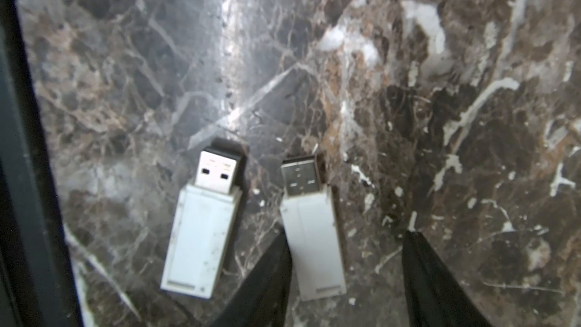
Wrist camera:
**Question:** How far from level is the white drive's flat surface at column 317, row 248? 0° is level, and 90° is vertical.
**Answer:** 2 deg

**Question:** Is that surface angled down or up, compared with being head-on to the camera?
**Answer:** down

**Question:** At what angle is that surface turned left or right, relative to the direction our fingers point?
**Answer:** 5 deg right

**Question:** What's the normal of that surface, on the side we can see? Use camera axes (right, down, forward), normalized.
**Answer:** (-0.13, 0.49, -0.86)

